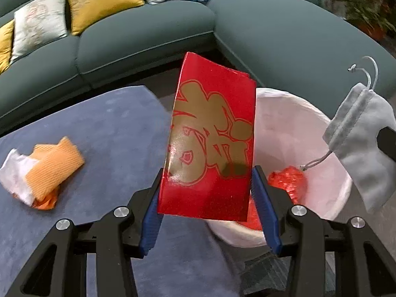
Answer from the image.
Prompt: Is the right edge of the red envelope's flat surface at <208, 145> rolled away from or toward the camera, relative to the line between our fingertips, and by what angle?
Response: 24 degrees away from the camera.

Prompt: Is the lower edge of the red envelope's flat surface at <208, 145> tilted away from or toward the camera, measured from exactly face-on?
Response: Toward the camera.

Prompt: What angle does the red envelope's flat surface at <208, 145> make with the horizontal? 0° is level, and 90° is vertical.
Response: 35 degrees.

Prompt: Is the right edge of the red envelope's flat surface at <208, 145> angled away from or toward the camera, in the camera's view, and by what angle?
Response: 25 degrees away from the camera.

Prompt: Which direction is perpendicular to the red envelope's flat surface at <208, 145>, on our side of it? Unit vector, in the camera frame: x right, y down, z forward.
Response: [0.37, -0.14, -0.92]

